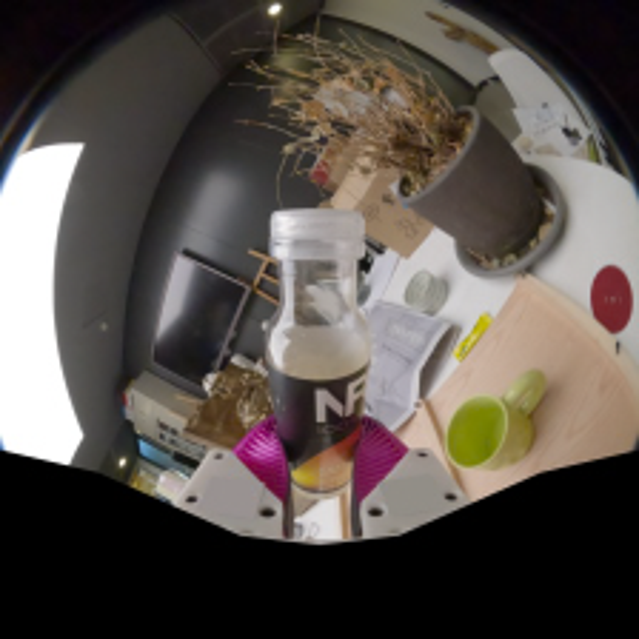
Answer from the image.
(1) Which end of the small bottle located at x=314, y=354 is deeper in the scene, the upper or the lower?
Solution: lower
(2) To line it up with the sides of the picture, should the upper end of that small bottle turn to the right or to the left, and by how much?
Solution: turn it 2° left
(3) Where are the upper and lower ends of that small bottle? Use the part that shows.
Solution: x=319, y=209 and x=311, y=497
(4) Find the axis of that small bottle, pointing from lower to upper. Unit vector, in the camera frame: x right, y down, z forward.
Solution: [0.03, -0.97, -0.23]
